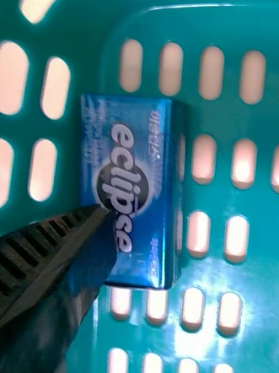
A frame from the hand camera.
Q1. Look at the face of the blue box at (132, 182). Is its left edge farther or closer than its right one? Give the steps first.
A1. Normal (right, down, forward): x=-0.37, y=0.14, z=-0.92
Result: farther

